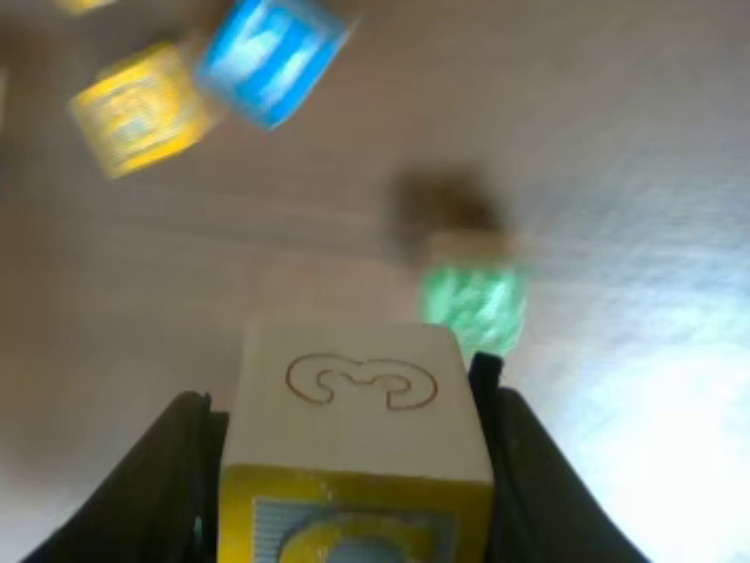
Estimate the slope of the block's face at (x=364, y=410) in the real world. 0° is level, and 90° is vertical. 88°
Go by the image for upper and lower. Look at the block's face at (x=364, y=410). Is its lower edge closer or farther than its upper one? Closer
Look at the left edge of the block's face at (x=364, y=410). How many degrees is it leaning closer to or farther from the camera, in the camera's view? 5° closer
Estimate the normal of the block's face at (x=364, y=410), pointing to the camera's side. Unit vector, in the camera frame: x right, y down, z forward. [0.06, -0.87, -0.49]
